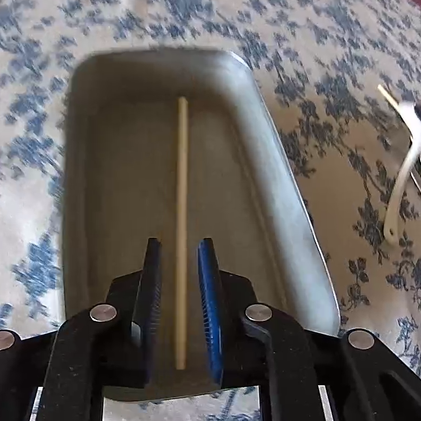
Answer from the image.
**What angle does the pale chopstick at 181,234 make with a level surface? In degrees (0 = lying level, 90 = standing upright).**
1 degree.

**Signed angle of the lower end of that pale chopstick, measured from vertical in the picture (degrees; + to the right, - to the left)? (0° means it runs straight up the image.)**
-1

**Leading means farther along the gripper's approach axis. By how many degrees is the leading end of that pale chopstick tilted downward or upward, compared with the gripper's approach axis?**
41 degrees up.

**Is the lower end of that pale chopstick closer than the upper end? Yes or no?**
Yes.

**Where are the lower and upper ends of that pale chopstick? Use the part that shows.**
180,369 and 183,97

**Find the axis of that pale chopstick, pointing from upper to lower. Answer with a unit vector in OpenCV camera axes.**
(0.03, 0.90, -0.44)

